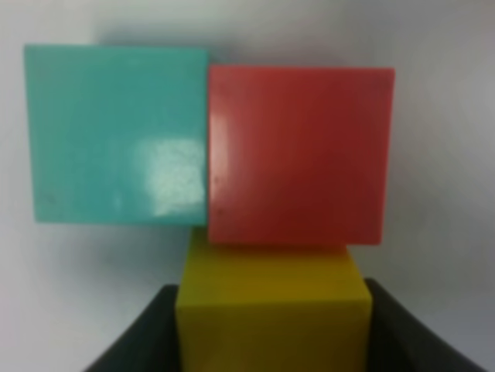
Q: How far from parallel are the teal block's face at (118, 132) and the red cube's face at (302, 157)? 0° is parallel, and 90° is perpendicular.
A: 1 deg.
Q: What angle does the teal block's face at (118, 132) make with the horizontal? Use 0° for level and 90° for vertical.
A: 2 deg.
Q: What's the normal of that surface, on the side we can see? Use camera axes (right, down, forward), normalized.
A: (-0.01, 0.15, -0.99)
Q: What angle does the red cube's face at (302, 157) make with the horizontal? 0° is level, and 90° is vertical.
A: 1 deg.
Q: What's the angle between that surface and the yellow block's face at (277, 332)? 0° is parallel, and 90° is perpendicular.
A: 7 deg.
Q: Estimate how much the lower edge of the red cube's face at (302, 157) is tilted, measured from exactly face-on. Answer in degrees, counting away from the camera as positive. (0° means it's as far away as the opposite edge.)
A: 6
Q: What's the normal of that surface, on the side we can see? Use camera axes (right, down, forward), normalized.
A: (-0.02, 0.17, -0.99)
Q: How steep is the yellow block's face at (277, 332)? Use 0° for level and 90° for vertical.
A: 8 deg.
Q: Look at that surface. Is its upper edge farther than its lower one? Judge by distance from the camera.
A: No.
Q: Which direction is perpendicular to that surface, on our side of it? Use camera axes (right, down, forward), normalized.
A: (0.06, 0.26, -0.96)
